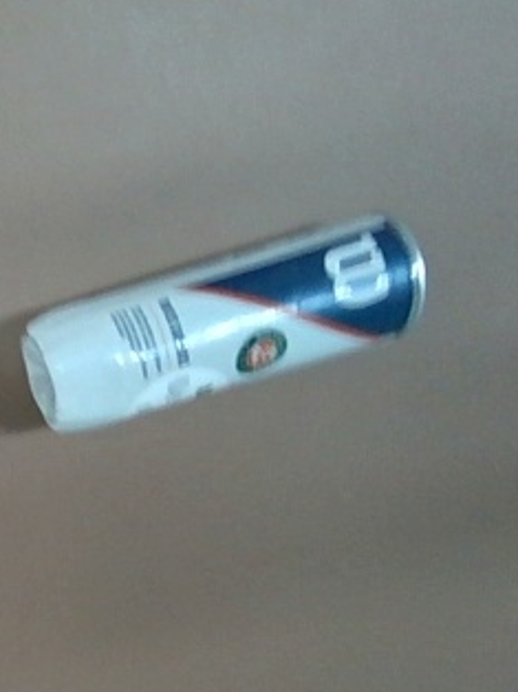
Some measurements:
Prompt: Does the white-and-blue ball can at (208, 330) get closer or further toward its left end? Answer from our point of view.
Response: Closer.

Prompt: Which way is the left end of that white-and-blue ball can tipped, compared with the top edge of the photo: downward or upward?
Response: Downward.

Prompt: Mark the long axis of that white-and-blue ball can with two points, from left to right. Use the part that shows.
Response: (29, 387) and (423, 262)

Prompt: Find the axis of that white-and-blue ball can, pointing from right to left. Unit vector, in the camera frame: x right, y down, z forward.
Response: x=-0.87, y=0.27, z=-0.41

